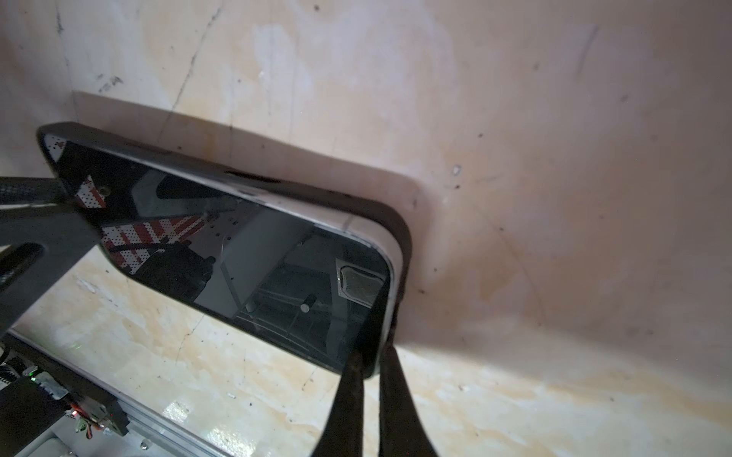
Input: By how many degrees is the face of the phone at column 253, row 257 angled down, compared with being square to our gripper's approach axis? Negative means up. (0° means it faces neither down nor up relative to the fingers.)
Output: 3
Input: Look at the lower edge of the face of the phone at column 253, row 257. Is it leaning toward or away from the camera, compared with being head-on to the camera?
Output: away from the camera
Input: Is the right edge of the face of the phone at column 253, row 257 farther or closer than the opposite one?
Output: closer
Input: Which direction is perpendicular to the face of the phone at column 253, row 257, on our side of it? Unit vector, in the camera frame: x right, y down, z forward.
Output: [-0.31, 0.48, -0.82]
